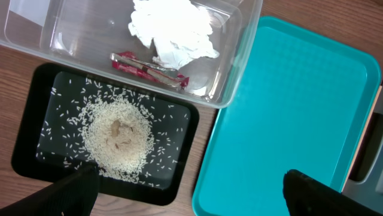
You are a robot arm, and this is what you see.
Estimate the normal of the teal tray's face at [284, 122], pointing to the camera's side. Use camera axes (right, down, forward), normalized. [0.11, 0.08, -0.99]
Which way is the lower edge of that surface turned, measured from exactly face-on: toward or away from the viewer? Away
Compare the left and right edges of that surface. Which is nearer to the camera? Left
